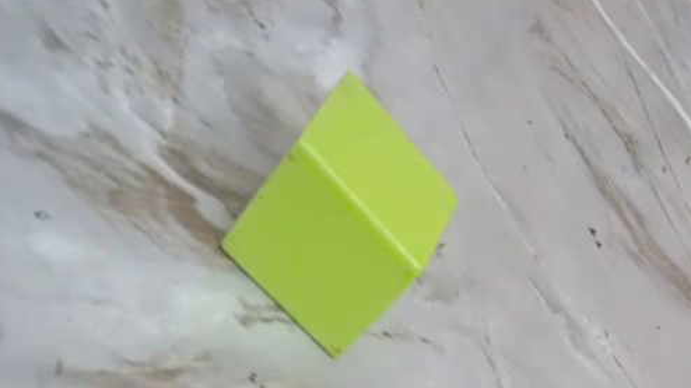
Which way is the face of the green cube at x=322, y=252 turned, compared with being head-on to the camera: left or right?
Left
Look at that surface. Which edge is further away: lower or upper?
The lower edge
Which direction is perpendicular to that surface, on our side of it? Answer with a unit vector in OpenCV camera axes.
[-0.34, 0.43, -0.84]
